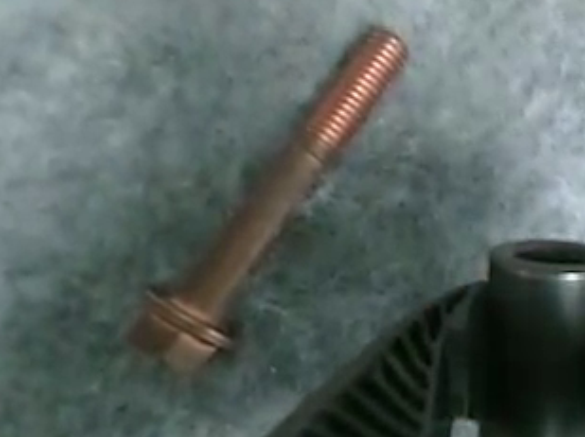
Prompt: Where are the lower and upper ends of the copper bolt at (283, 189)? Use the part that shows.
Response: (158, 360) and (395, 34)

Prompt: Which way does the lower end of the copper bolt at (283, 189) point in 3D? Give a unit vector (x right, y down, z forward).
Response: (-0.55, 0.83, -0.04)

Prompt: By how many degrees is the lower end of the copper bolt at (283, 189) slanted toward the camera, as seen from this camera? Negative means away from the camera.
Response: 4

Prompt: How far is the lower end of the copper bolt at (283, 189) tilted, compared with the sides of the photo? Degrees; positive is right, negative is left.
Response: -36

